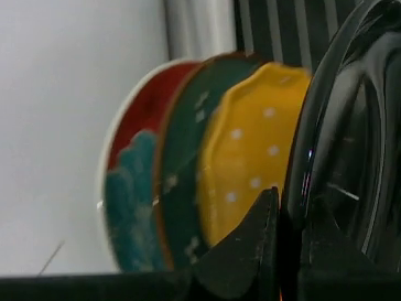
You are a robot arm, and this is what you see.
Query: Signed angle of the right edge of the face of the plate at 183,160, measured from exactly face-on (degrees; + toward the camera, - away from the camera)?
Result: -34
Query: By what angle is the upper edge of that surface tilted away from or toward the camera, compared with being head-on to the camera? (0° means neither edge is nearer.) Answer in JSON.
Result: {"direction": "away", "degrees": 2}
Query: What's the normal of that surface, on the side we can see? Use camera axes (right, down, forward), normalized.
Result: (0.59, -0.04, -0.81)
